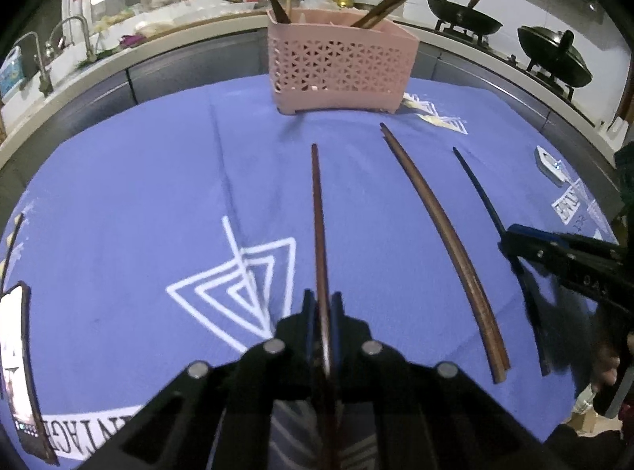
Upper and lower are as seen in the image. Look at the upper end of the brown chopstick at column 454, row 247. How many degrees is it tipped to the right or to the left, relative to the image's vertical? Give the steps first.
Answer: Ends: upper column 379, row 124; lower column 504, row 380
Result: To the left by 26 degrees.
